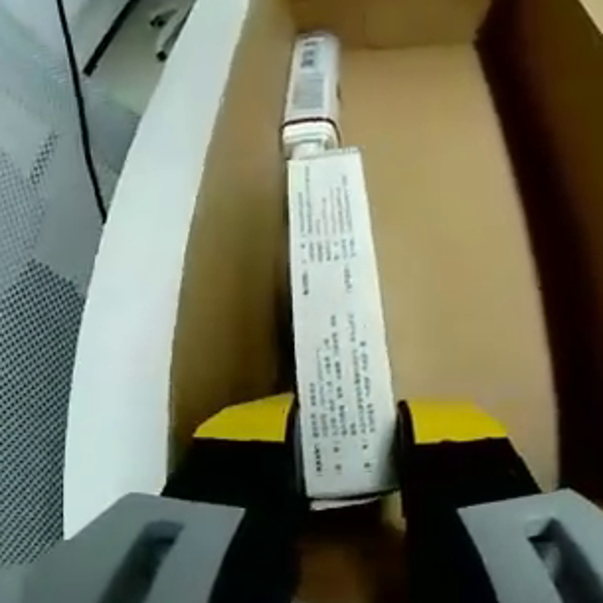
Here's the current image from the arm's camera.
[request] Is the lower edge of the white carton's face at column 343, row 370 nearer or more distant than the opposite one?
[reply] Nearer
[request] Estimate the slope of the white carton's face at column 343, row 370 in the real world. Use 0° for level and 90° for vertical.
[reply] 7 degrees
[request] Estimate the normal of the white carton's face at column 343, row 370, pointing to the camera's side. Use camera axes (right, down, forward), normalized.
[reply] (-0.11, -0.35, -0.93)
